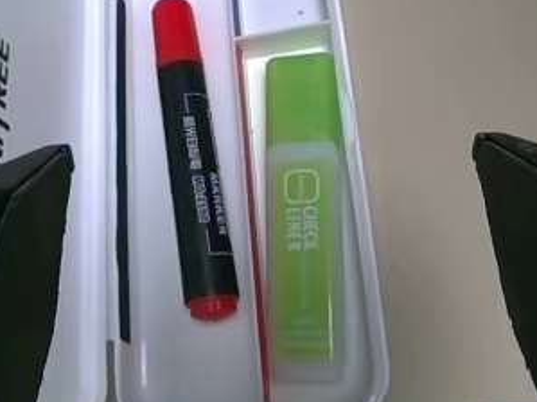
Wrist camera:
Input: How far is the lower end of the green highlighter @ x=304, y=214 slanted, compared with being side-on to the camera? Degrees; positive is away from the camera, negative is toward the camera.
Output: -16
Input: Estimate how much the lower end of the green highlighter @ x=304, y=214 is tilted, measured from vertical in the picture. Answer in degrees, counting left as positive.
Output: -2
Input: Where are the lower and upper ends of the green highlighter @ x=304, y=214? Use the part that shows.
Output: x=311, y=381 and x=297, y=54
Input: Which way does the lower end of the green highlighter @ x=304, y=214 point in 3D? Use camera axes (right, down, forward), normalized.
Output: (0.02, 0.96, -0.28)
